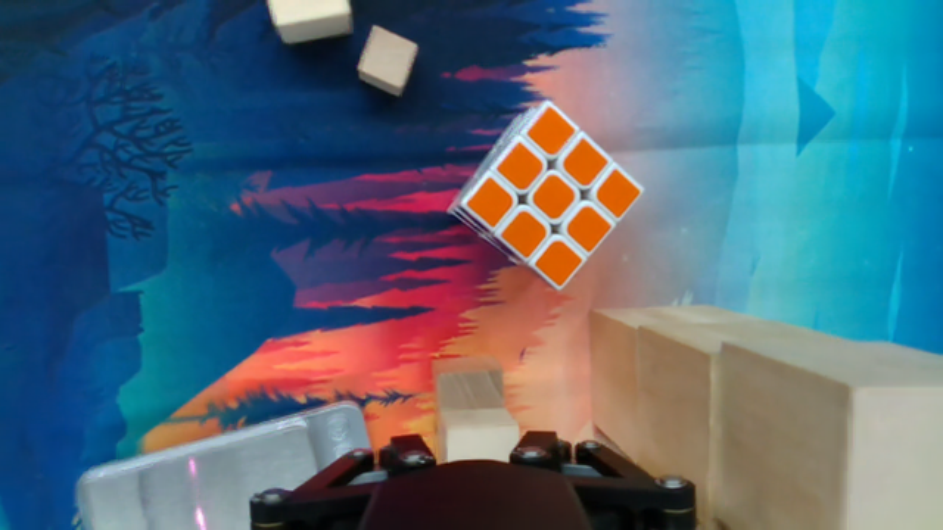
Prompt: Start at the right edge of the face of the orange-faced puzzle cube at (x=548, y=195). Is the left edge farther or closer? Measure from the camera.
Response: Closer.

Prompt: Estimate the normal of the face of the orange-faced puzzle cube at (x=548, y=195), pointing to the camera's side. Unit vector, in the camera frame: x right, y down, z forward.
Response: [0.14, 0.11, -0.98]

